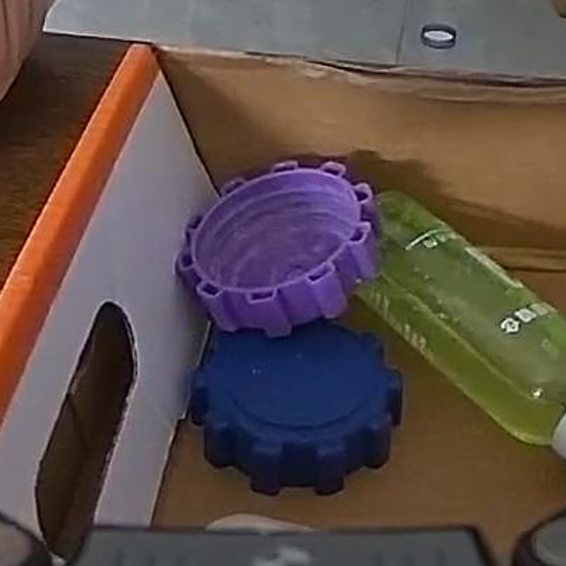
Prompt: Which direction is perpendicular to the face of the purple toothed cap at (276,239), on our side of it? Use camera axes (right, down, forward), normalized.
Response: [-0.30, -0.65, -0.69]

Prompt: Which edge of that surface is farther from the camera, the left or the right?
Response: Left

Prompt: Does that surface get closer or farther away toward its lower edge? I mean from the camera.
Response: Closer

